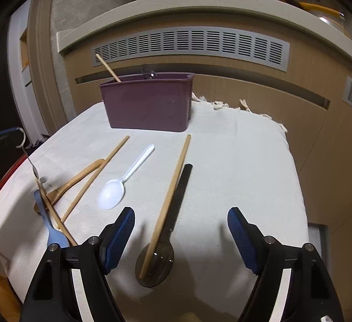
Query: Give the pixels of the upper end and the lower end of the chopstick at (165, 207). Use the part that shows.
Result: (190, 134) and (141, 278)
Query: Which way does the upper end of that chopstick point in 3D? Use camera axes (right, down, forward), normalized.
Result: [0.24, -0.61, 0.76]
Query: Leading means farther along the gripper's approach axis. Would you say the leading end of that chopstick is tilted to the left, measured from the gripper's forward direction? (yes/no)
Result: no
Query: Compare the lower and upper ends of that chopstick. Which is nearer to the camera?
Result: the lower end
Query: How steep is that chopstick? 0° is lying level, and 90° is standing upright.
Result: 3 degrees
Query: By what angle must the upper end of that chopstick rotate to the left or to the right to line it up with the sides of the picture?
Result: turn it to the left by 19 degrees
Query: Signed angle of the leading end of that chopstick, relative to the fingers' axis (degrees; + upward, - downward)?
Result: 26
